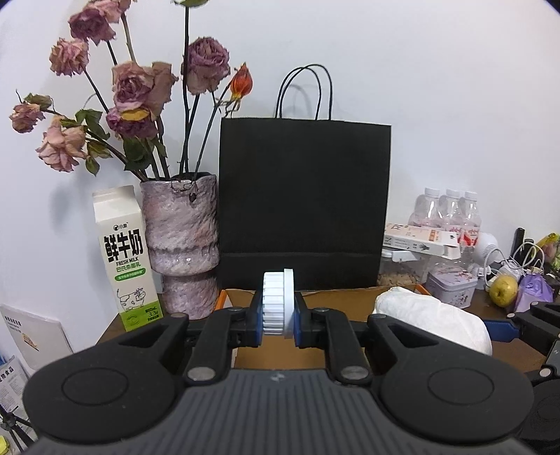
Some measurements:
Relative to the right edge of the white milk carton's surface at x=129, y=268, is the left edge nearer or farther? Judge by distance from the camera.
nearer
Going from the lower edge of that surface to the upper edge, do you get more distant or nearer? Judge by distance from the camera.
nearer
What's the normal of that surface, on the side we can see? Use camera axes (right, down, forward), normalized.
[0.66, 0.20, -0.73]
